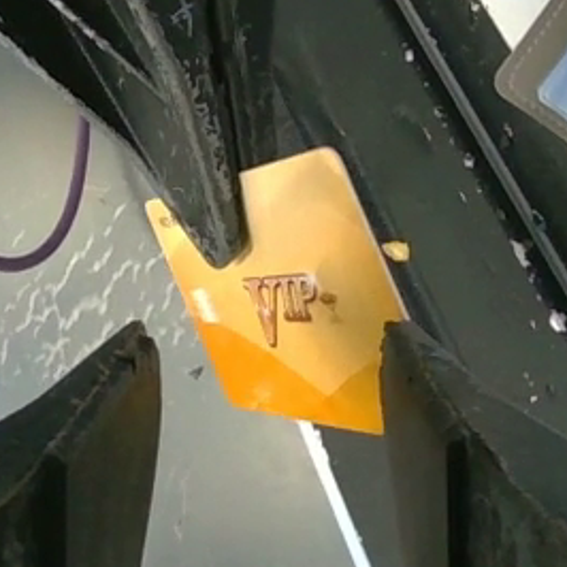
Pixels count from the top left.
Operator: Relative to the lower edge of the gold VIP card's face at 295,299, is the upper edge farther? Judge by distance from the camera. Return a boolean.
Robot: False
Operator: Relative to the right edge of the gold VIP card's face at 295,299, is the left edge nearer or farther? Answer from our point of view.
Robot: Farther
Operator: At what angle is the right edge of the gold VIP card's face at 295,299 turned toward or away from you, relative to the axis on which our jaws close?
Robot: 52 deg toward
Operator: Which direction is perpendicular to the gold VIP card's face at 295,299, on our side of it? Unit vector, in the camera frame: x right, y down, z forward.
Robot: [-0.79, 0.36, -0.50]
